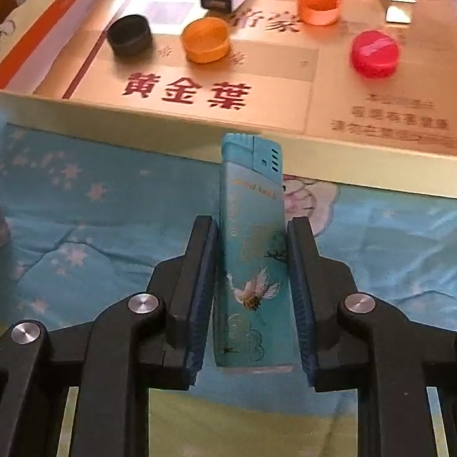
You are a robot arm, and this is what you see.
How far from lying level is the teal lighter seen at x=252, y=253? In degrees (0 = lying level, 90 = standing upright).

6 degrees.

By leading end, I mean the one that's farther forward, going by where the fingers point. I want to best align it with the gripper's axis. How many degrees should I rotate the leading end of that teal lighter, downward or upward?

Turn it downward by 41 degrees.

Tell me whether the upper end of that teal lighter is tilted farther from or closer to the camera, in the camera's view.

Farther from the camera.

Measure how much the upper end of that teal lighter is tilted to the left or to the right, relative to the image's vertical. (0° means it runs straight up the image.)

0 degrees.

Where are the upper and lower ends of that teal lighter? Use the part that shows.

x=251, y=133 and x=253, y=372

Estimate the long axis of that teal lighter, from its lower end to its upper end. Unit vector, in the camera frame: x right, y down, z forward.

x=0.02, y=-0.94, z=0.33

